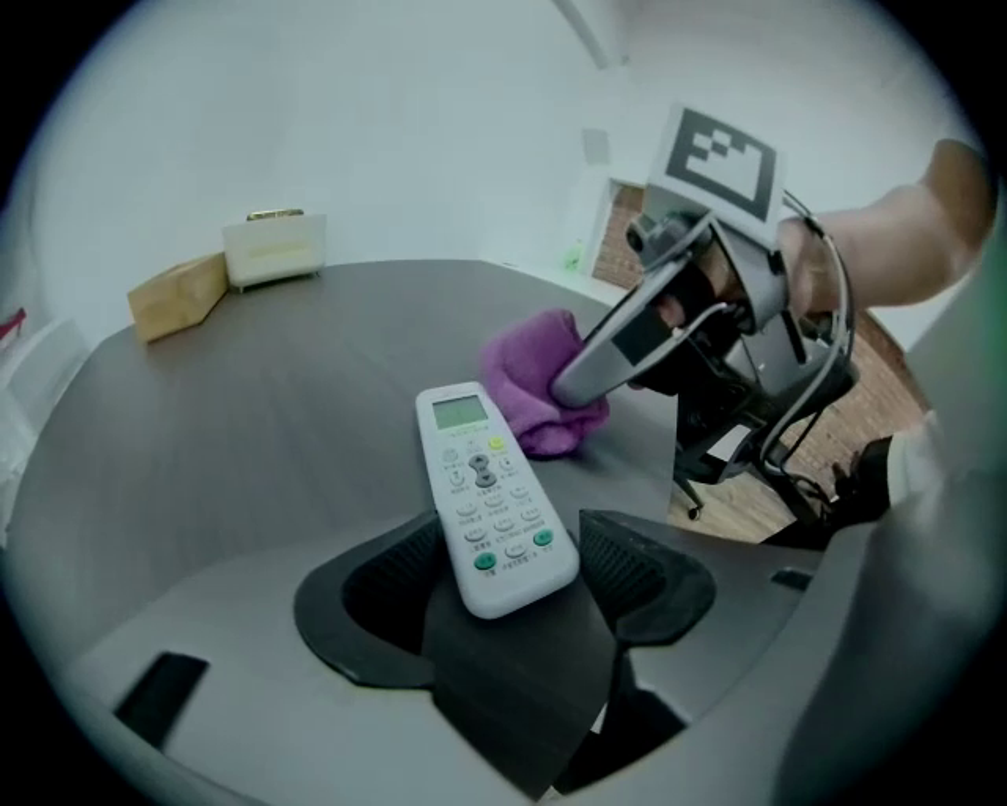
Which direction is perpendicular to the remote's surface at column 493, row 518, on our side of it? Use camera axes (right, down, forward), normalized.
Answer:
x=0.03, y=-0.74, z=-0.67
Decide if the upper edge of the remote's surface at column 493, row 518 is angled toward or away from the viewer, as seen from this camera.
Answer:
away
